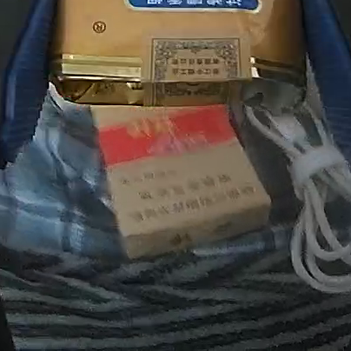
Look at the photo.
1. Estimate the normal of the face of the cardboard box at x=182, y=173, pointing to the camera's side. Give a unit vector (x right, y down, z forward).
(-0.06, -0.56, -0.83)
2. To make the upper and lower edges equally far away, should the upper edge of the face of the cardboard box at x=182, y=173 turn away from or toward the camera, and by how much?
turn it toward the camera by 34 degrees
